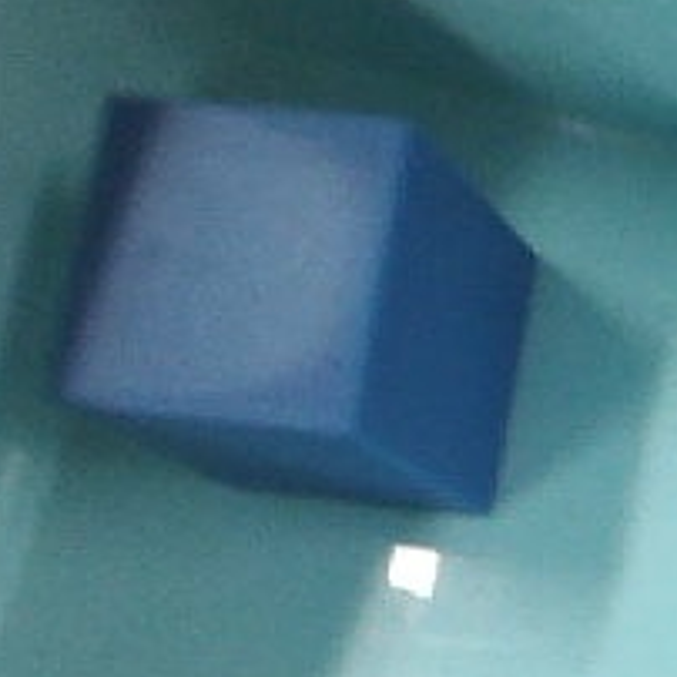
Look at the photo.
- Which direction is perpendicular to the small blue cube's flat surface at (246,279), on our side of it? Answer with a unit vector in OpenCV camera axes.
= (-0.43, -0.36, -0.83)
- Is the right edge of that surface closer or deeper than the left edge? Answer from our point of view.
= Closer
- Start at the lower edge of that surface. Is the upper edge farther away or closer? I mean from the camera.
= Farther away
